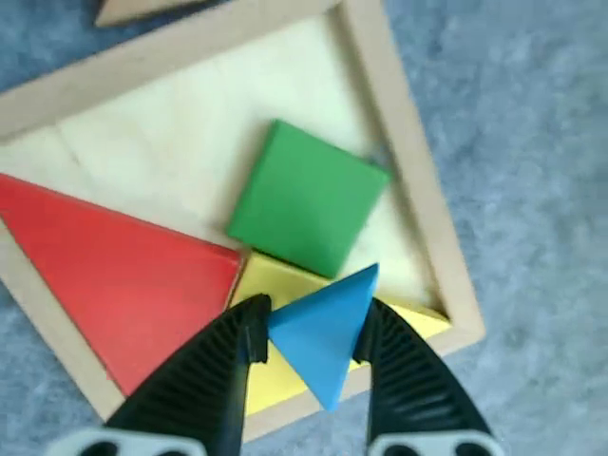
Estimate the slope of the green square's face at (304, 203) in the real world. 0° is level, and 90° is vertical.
1°.

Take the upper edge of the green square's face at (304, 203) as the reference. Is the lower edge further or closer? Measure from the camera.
Further.

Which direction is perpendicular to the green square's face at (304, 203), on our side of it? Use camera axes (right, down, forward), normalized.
(0.13, 0.28, -0.95)

